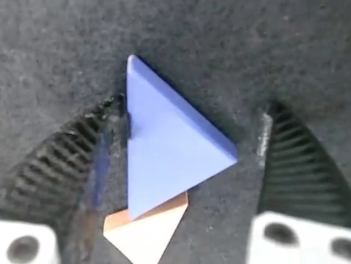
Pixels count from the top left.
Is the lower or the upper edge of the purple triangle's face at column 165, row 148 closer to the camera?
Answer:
the upper edge
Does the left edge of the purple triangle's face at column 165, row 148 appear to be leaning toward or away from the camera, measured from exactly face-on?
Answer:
away from the camera
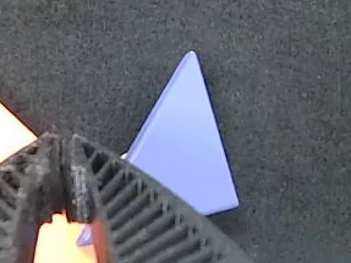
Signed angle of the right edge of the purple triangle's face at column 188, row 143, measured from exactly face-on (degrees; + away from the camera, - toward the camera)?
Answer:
18
